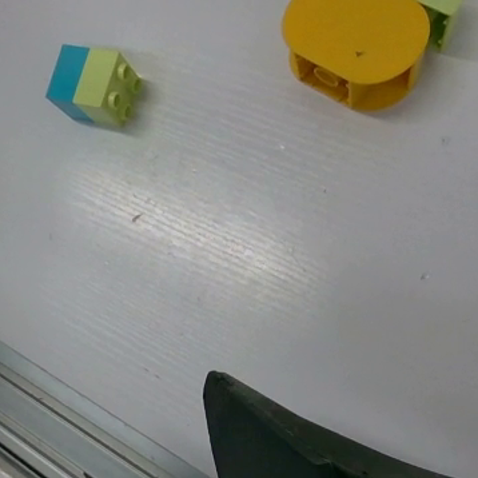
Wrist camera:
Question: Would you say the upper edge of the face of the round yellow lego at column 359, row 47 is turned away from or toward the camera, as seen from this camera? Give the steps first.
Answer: Normal (right, down, forward): [-0.20, -0.18, -0.96]
Result: away from the camera

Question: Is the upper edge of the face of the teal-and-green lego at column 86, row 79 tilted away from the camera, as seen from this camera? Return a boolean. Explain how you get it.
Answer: Normal (right, down, forward): [-0.18, -0.18, -0.97]
Result: true

